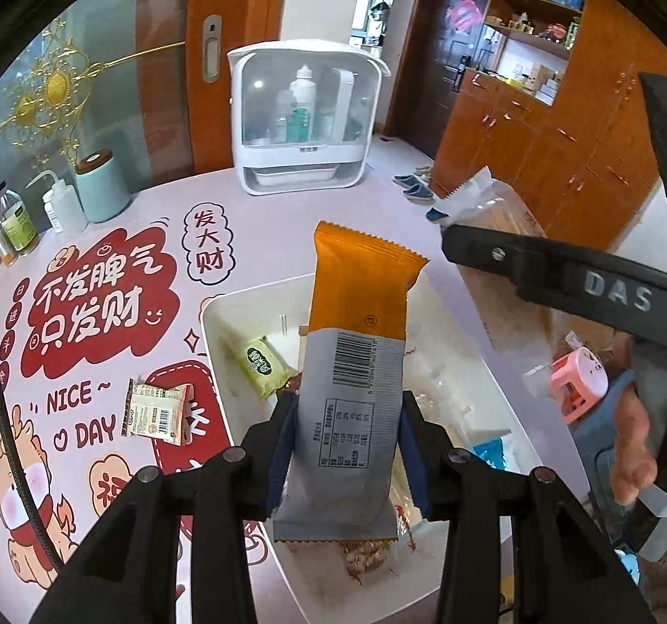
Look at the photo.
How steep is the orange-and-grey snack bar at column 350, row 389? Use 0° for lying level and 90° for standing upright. 19°
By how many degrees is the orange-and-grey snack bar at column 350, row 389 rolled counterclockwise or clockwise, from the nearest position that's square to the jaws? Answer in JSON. {"direction": "clockwise", "degrees": 7}
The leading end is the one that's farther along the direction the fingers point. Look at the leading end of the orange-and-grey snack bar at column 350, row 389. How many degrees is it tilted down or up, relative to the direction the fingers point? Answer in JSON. {"direction": "up", "degrees": 60}
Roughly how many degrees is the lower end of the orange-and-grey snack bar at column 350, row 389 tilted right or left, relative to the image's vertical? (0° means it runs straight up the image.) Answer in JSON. {"direction": "left", "degrees": 6}
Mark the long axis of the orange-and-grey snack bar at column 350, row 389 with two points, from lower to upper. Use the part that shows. column 330, row 551 and column 366, row 225
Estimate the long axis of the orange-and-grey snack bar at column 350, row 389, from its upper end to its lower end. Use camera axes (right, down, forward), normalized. x=-0.12, y=0.95, z=-0.30
